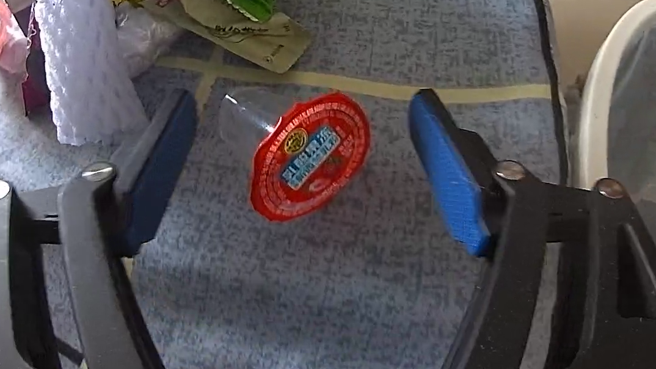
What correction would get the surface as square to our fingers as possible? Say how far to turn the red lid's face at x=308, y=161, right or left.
turn it left by 37 degrees
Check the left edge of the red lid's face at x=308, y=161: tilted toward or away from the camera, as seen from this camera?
toward
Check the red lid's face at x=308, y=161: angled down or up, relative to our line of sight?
down
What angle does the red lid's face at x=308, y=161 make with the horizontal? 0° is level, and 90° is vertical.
68 degrees
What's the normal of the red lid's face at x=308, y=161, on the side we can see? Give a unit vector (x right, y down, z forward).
x=0.65, y=0.49, z=-0.58
